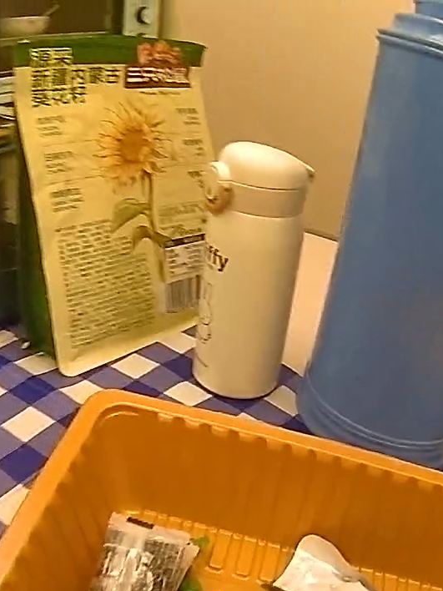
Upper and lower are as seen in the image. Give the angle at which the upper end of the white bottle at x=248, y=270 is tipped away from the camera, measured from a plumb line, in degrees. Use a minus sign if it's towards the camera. 0
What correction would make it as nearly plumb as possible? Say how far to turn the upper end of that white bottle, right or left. Turn it right by 2 deg
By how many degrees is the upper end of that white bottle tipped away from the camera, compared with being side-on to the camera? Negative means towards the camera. -25
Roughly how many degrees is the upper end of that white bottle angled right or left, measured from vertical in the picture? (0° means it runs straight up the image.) Right by 7 deg
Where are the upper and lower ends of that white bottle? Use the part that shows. x=263, y=144 and x=231, y=398
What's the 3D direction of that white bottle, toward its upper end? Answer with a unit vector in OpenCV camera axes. (0.10, -0.89, -0.44)
